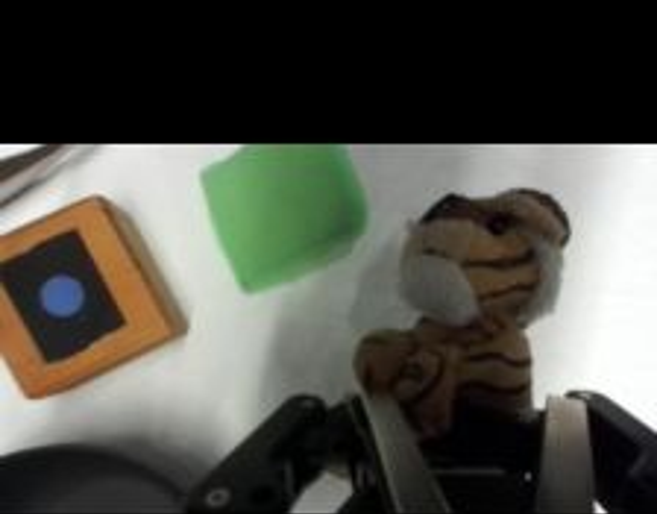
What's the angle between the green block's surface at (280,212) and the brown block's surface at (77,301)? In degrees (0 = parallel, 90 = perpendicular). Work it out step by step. Normal (right, down, forward): (-0.35, 0.03, -0.94)
Other normal: (0.11, -0.19, -0.97)
Result: 30 degrees
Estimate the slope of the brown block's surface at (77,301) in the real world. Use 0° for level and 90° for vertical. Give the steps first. Normal (right, down, forward): (0.11, -0.19, -0.97)
Up: (0.12, -0.20, -0.97)
Result: 0 degrees
